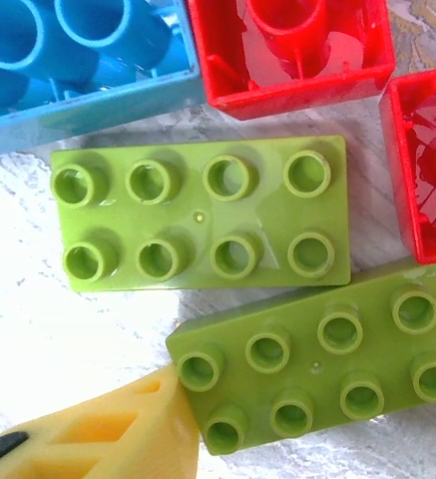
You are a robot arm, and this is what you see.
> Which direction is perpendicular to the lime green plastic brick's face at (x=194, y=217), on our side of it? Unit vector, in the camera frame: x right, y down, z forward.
[-0.31, 0.19, -0.93]
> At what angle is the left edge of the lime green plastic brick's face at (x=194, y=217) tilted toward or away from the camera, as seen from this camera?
Away by 21°
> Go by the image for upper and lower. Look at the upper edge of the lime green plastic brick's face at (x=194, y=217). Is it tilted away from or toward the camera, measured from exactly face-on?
Toward
